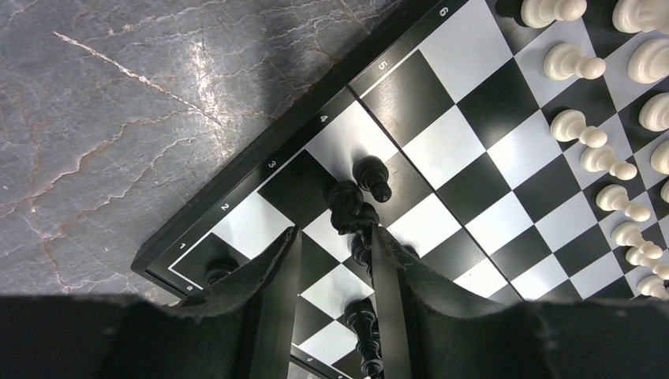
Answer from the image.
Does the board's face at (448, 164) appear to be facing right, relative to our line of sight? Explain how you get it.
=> Normal (right, down, forward): [0.14, 0.47, -0.87]
Result: yes
